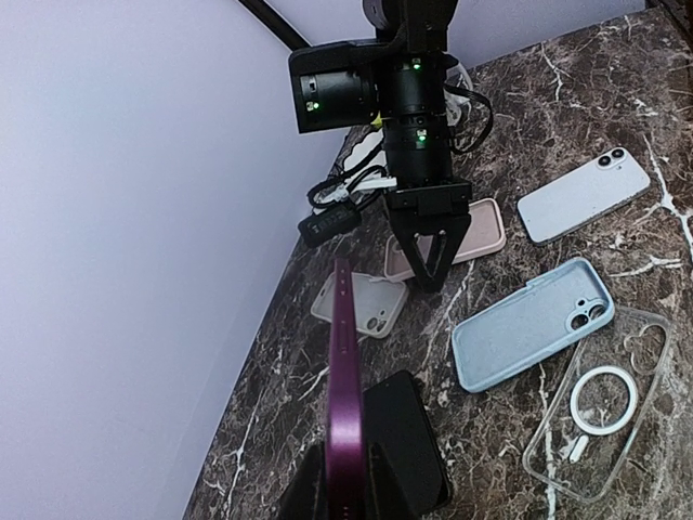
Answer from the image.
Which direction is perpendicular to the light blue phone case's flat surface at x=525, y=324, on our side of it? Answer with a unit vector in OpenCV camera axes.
[-0.68, -0.52, -0.52]
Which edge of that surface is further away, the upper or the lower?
upper
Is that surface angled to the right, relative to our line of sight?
no
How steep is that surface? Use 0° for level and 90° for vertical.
3°
